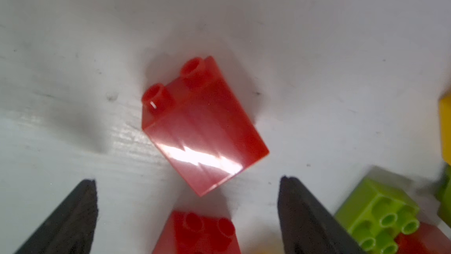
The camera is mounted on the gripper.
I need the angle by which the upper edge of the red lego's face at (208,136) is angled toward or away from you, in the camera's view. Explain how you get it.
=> Normal (right, down, forward): x=0.26, y=0.58, z=-0.77
Result: 38 deg toward me
